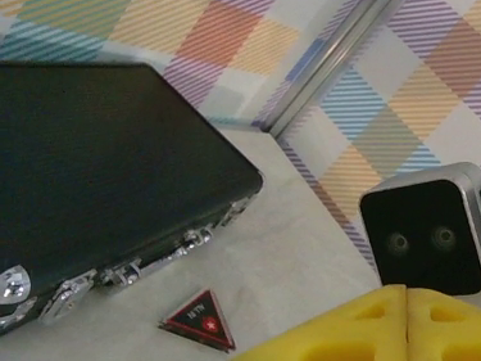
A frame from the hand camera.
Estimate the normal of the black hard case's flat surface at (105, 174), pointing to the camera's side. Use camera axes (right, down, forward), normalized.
x=0.53, y=-0.68, z=-0.50
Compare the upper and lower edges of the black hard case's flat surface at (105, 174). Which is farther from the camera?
The upper edge.
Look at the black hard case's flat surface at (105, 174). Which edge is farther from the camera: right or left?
The right edge.
